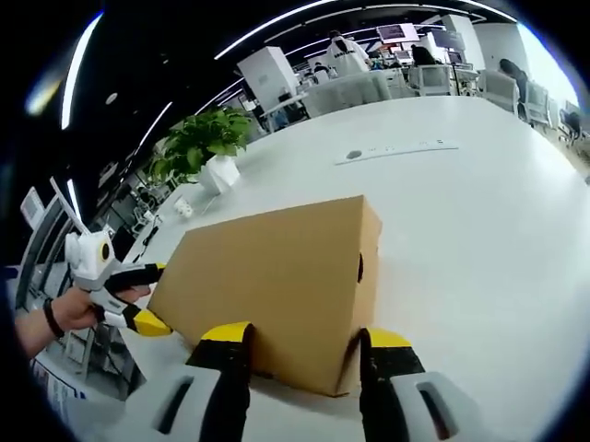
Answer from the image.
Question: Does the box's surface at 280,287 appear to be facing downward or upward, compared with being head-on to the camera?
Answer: Up.

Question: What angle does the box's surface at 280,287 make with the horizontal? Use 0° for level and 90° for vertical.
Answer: 2°.

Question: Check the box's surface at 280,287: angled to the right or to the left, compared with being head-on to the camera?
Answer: Left.

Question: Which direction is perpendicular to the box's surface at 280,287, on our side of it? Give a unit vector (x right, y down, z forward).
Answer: x=-0.44, y=-0.67, z=-0.60

